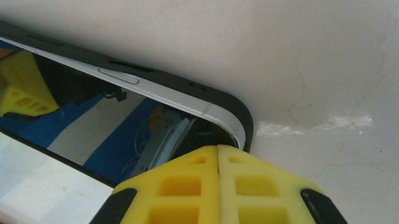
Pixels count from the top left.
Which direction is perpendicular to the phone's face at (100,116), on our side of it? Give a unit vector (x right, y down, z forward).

[-0.37, 0.52, -0.77]

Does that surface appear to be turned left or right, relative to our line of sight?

left

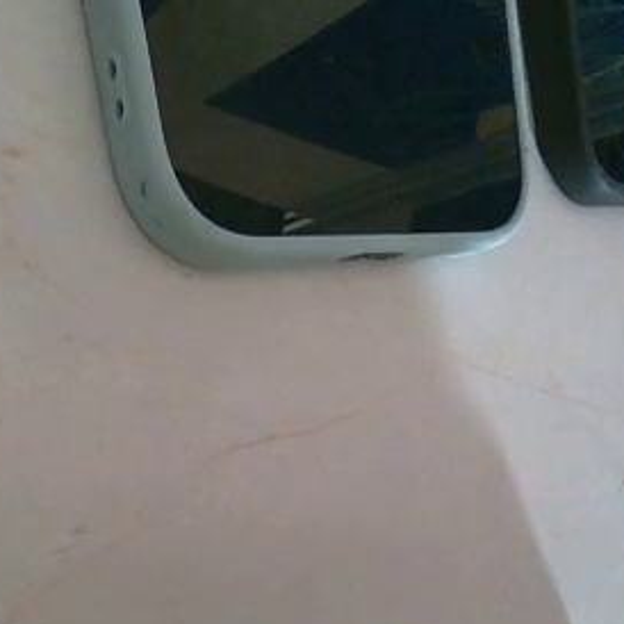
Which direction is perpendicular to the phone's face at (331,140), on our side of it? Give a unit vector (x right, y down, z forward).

[0.63, -0.18, -0.76]

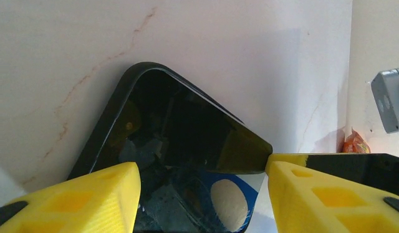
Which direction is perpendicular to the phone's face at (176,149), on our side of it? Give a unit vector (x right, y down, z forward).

[0.71, 0.14, -0.69]

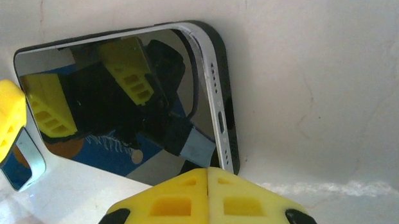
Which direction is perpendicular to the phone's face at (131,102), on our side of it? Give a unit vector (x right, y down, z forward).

[-0.52, 0.36, -0.77]

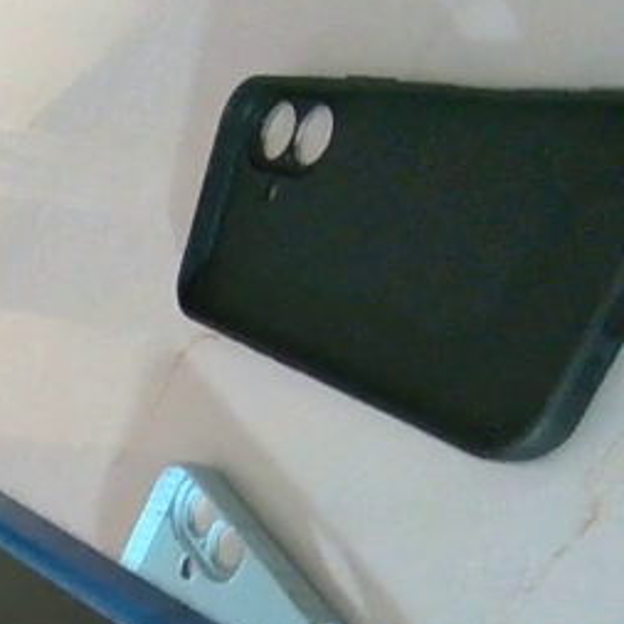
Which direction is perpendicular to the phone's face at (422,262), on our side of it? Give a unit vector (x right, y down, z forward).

[-0.76, -0.20, -0.61]

